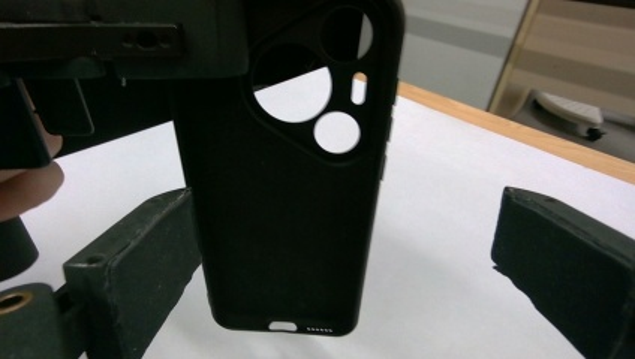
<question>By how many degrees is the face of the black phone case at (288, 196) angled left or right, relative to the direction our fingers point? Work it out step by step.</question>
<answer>Normal (right, down, forward): x=-0.06, y=0.43, z=-0.90
Fingers: x=-0.01, y=-0.30, z=0.96
Result: 4° left</answer>
